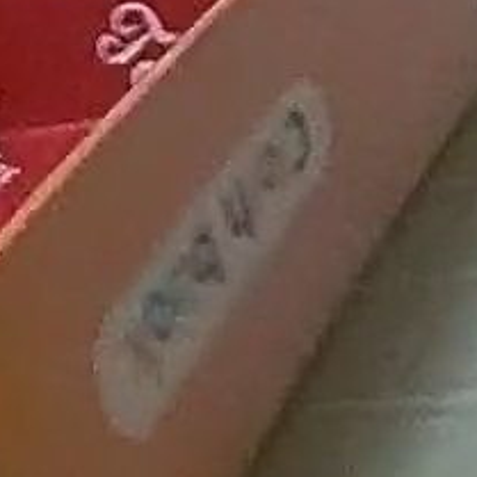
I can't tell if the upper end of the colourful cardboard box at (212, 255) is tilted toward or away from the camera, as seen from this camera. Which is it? Away
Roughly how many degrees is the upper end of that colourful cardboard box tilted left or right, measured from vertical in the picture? Right by 36°
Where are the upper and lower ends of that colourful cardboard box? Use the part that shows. (332, 99) and (99, 417)
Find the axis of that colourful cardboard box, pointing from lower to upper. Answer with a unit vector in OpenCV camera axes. x=0.43, y=-0.51, z=0.74
